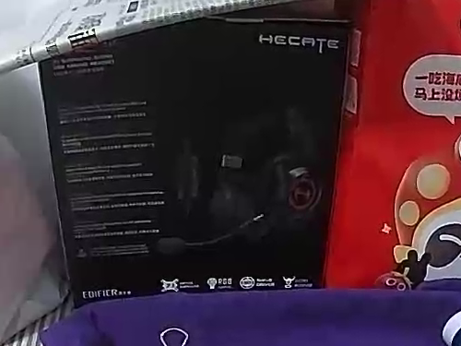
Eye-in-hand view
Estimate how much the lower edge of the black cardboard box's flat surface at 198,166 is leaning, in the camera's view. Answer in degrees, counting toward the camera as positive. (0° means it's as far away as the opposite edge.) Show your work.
Normal (right, down, forward): (0.13, 0.35, -0.93)
Result: -20
